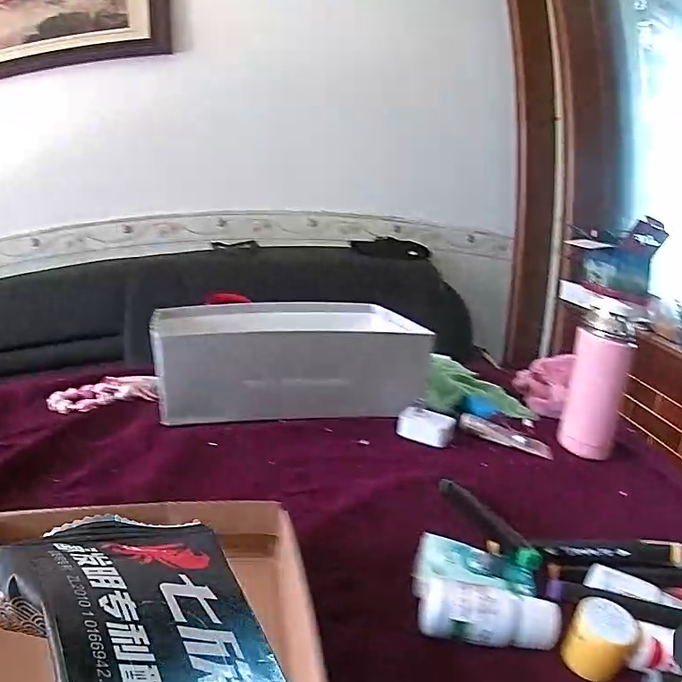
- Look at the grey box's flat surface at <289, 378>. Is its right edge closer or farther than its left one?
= Farther
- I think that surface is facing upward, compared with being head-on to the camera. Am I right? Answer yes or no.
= No
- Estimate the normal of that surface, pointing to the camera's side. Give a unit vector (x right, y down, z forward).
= (0.28, 0.23, -0.93)
